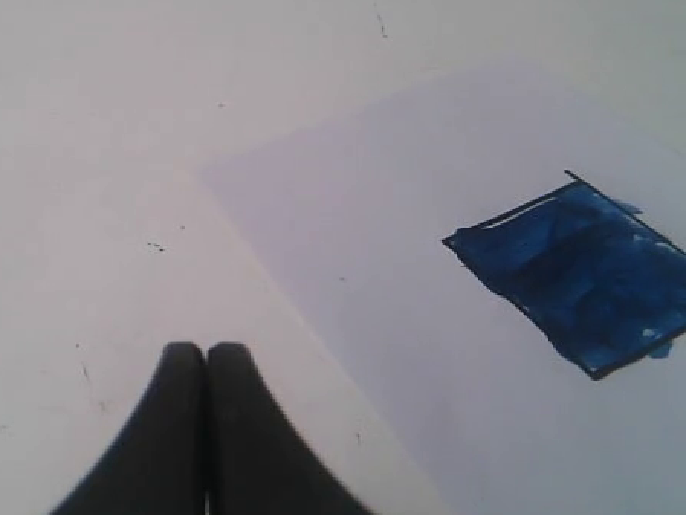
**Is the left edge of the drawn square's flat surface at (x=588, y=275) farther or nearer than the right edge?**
Nearer

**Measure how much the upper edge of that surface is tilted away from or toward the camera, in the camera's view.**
Away by 46°

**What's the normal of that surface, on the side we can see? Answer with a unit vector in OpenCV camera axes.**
[0.11, -0.70, -0.70]

